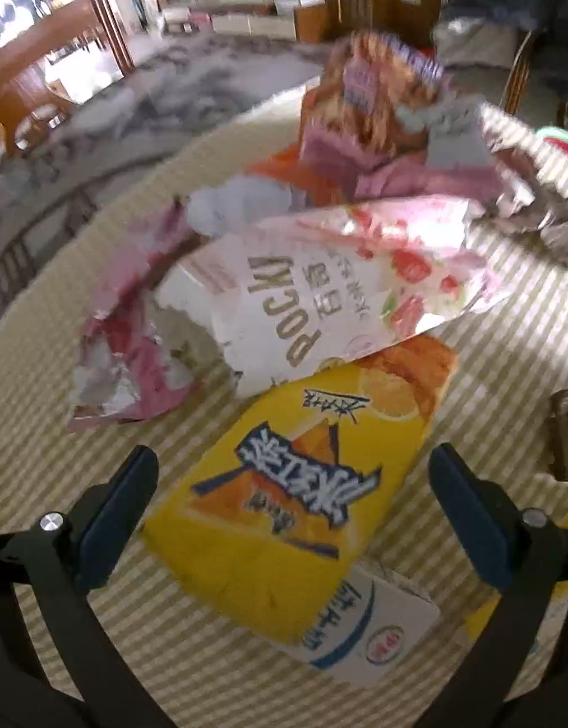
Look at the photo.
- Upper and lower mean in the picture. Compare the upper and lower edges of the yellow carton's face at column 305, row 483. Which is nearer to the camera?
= The lower edge.
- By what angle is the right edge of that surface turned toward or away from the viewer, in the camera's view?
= 7° away from the viewer.
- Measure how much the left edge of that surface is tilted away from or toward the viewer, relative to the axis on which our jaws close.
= 5° toward the viewer.
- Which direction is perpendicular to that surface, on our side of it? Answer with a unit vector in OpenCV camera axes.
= [0.07, -0.59, -0.80]
